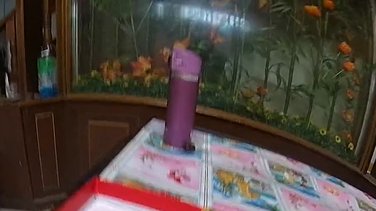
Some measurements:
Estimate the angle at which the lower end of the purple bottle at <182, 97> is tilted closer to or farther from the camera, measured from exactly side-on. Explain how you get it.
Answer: Ends: lower <175, 147>; upper <187, 49>
Axis, upper to lower (right, down, forward): [-0.17, 0.98, 0.14]
Result: farther by 7 degrees
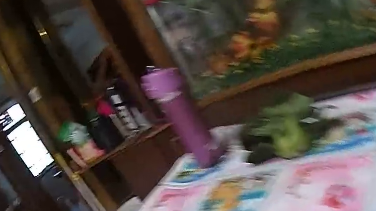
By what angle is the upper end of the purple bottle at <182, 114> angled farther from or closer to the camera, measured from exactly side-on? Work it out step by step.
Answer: Ends: upper <152, 65>; lower <213, 164>
Axis, lower to upper (right, down, forward): [-0.52, -0.85, -0.12]
Result: closer by 8 degrees
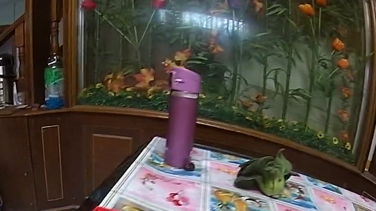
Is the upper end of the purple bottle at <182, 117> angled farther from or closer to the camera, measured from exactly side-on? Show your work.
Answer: Ends: upper <185, 67>; lower <176, 167>
Axis, lower to upper (right, down, forward): [0.12, -0.99, -0.12]
Result: closer
